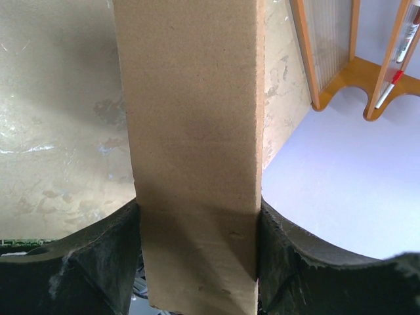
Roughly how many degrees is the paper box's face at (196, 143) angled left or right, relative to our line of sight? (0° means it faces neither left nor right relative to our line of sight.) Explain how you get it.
Normal (right, down, forward): x=-0.21, y=0.26, z=-0.94
Result: left by 16°
